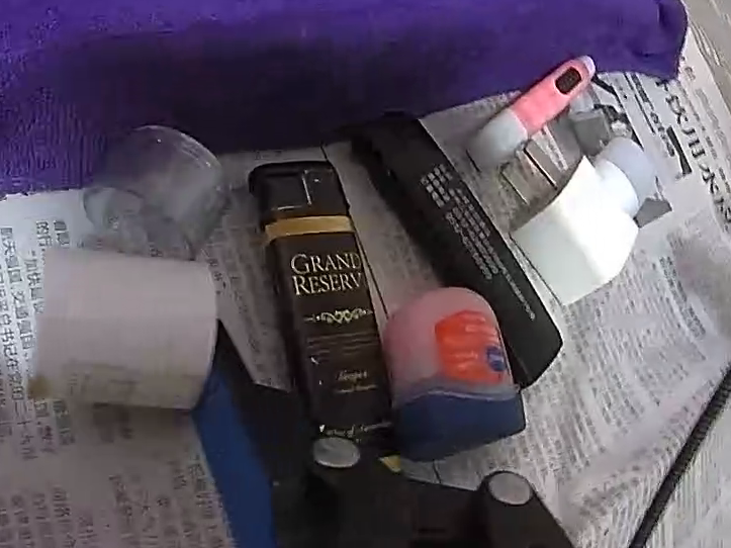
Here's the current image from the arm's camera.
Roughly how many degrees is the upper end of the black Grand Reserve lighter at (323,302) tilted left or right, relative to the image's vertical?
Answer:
13 degrees left
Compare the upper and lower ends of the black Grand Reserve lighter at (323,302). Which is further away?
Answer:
the upper end
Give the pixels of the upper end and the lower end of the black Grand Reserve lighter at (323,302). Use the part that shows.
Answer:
(287,159) and (351,446)
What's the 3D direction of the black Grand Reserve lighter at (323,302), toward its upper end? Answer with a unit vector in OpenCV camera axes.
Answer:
x=-0.27, y=-0.92, z=0.28
